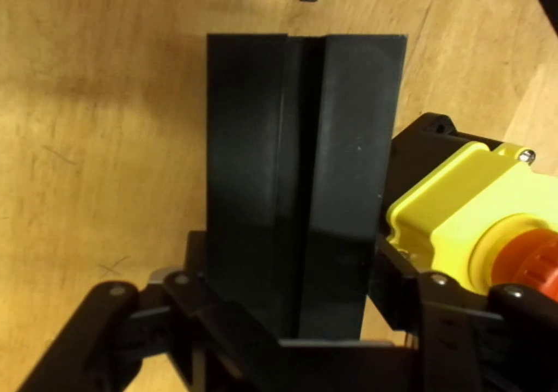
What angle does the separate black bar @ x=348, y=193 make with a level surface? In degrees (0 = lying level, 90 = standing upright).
2°.
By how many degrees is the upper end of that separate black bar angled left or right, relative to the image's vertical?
8° right.
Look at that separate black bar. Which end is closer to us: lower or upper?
Upper.
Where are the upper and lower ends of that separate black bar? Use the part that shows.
x=371, y=35 and x=326, y=344
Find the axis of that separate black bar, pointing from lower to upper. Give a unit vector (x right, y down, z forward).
x=0.07, y=-0.93, z=-0.35
